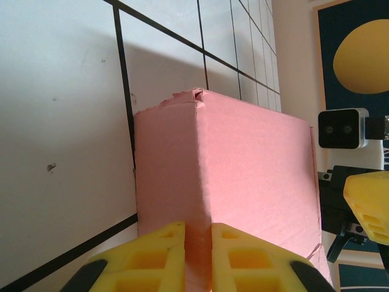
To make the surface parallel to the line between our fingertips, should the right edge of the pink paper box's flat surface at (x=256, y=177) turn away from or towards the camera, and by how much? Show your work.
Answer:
Normal (right, down, forward): [0.75, -0.08, -0.66]
Line between the fingertips: [1.00, 0.00, 0.00]
Result: Turn it 49° towards the camera
